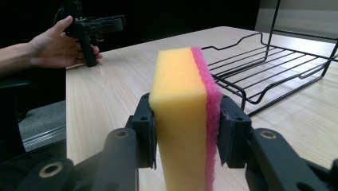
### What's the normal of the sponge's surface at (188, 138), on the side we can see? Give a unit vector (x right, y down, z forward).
[-0.05, 0.43, -0.90]

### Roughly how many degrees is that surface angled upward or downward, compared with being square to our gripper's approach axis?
8 degrees downward

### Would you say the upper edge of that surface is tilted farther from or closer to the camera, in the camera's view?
Closer to the camera

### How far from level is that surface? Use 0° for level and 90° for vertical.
83 degrees

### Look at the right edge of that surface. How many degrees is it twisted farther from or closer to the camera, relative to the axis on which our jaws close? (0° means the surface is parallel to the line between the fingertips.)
3 degrees closer to the camera

